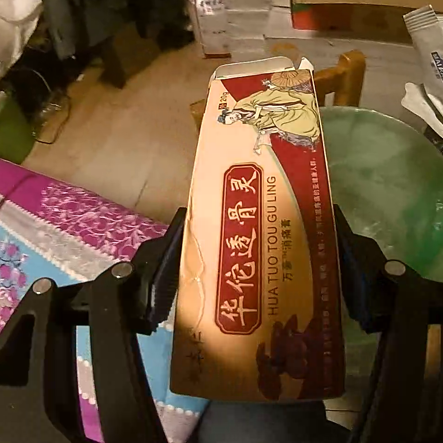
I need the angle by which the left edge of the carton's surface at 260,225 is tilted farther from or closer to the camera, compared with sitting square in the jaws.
7 degrees farther.

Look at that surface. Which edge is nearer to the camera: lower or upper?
Lower.

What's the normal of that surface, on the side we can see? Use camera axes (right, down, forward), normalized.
(-0.22, -0.41, -0.88)

